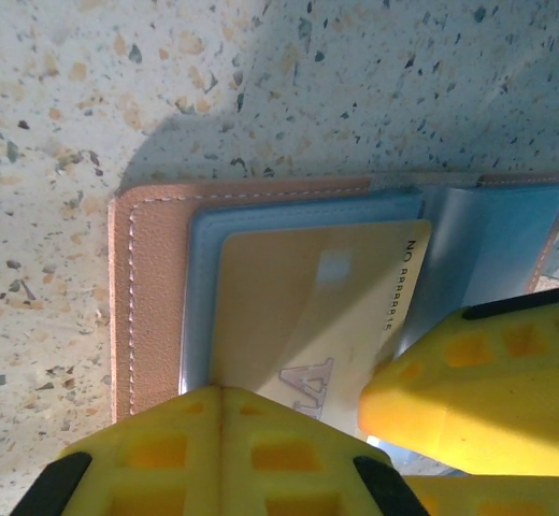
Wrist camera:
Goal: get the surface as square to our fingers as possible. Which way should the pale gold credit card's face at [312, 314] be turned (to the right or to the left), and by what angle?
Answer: turn it 23 deg left
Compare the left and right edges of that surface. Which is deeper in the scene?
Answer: right
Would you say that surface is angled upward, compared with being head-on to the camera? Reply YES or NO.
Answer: NO
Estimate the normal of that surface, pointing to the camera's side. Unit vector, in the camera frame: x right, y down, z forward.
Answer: (0.50, 0.38, -0.78)
